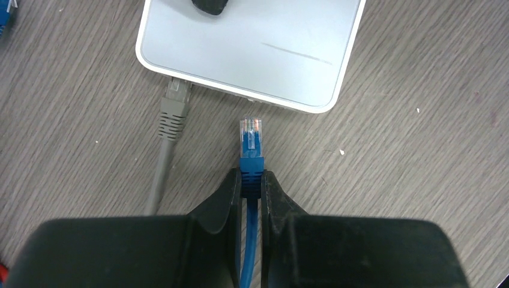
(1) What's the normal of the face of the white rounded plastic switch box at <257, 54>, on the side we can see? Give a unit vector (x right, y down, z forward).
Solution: x=-0.02, y=0.10, z=-0.99
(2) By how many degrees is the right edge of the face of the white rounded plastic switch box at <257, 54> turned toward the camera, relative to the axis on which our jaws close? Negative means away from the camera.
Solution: 2
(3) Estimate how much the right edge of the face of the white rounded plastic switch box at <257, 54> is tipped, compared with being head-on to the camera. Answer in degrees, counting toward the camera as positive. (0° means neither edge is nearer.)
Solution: 1
